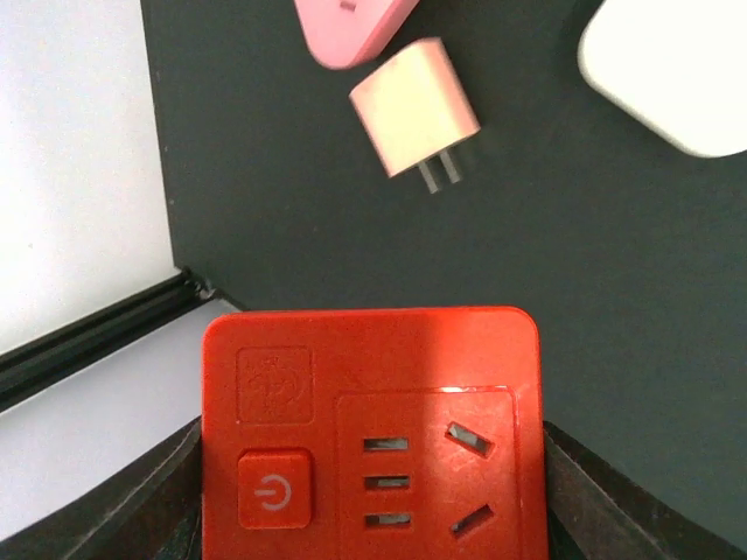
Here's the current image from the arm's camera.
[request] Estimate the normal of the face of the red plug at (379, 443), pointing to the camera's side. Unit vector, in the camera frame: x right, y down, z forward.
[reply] (0.00, -0.03, -1.00)
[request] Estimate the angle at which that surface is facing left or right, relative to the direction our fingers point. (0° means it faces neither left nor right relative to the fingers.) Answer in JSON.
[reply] {"direction": "right", "degrees": 1}
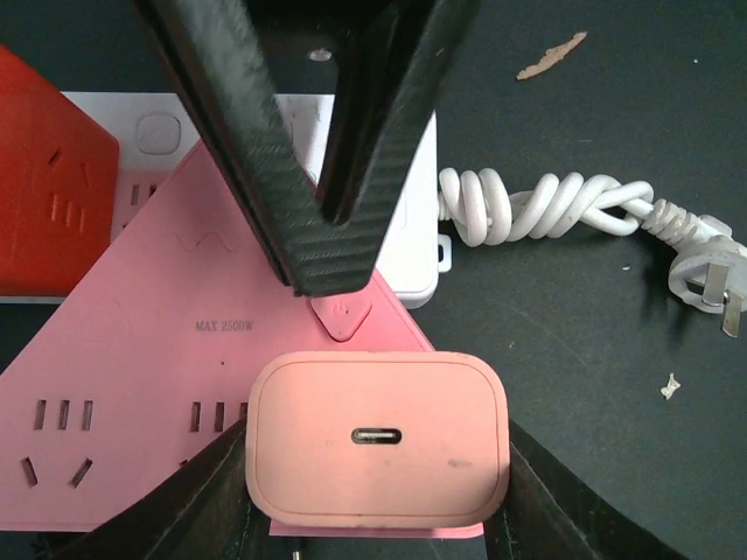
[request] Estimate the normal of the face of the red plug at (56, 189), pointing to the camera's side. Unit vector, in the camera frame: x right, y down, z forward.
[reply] (1.00, 0.01, -0.03)
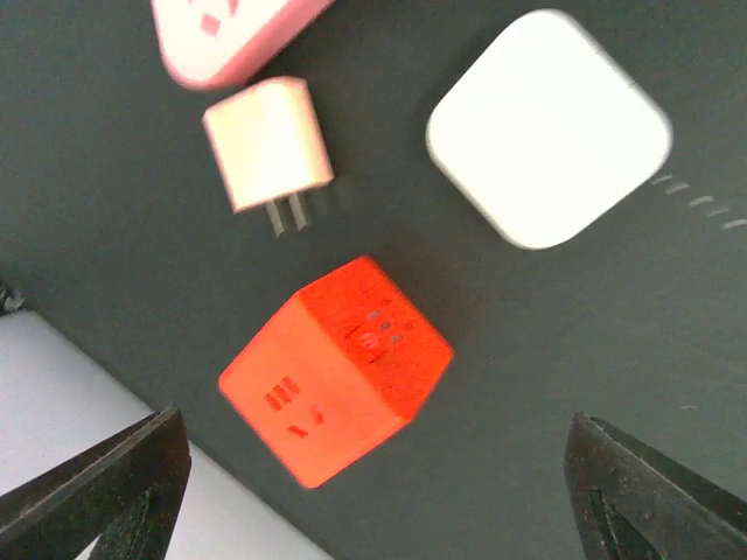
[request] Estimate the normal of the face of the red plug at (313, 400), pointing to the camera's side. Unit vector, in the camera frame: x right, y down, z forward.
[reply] (-0.38, 0.26, -0.89)
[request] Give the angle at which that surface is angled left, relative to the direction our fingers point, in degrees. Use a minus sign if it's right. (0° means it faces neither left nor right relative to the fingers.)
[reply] 21
